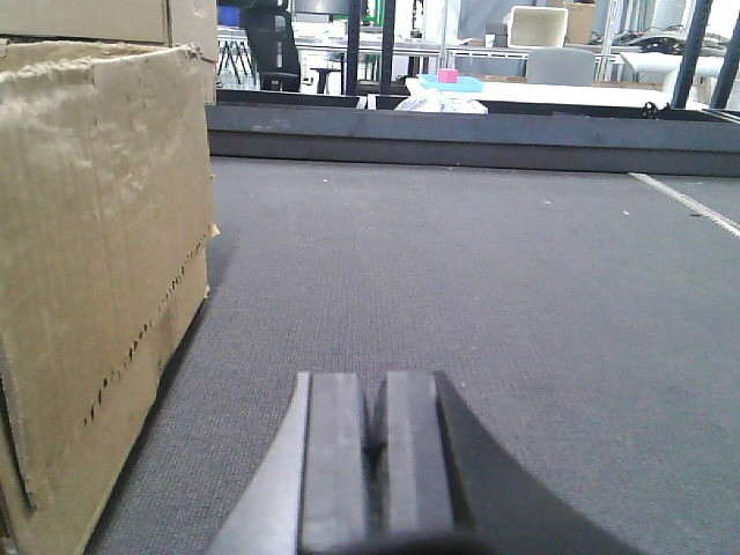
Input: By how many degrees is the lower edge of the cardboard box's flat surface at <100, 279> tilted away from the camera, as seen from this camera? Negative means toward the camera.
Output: 5
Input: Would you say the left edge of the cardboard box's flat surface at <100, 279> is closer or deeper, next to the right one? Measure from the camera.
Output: Closer.
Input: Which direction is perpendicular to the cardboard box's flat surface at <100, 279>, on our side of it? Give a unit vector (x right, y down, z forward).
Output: x=1.00, y=0.02, z=0.06
